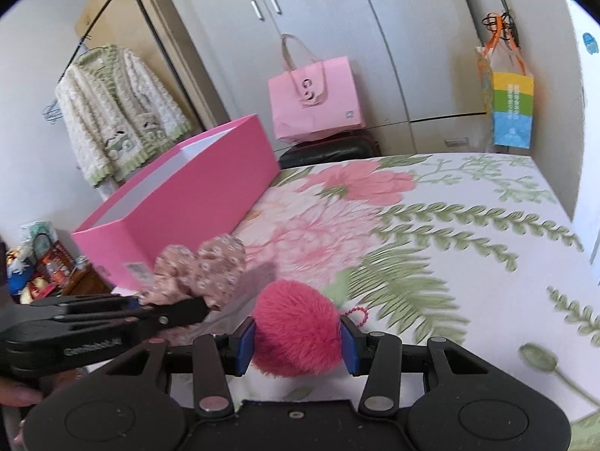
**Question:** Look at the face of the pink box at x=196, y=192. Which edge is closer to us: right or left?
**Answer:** left

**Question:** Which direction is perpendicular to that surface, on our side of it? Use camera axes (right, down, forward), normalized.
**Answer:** (0.88, -0.06, -0.47)

